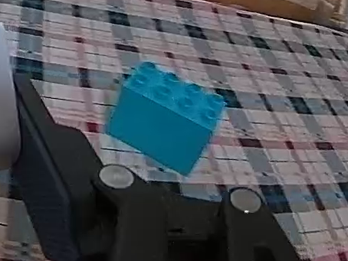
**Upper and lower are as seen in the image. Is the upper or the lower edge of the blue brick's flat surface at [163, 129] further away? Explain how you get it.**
Normal (right, down, forward): x=-0.28, y=0.51, z=-0.81
Result: the lower edge

